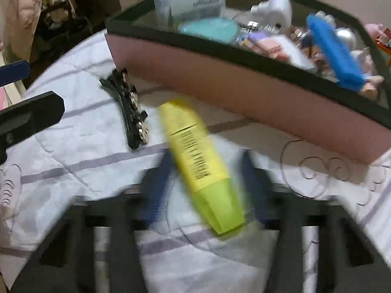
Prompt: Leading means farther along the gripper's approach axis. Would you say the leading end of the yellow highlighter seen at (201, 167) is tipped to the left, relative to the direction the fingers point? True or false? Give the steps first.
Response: Ends: upper (171, 100); lower (233, 231)
Axis, lower to upper (right, down, forward): x=-0.38, y=-0.82, z=0.42
Fingers: x=0.05, y=-0.45, z=0.89
Result: true

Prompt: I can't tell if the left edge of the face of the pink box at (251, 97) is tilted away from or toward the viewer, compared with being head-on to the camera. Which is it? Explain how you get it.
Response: Normal (right, down, forward): x=-0.47, y=0.77, z=-0.42
Result: away

